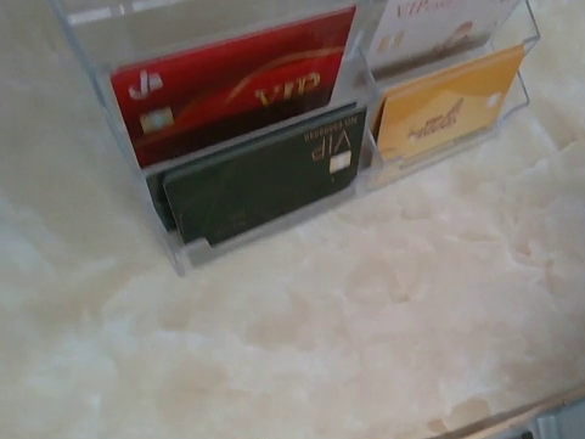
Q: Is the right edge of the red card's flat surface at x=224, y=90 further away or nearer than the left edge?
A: further away
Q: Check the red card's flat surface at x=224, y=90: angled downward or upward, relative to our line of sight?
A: downward
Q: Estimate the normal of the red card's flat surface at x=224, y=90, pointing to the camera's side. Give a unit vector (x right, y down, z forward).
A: [0.50, 0.79, -0.37]
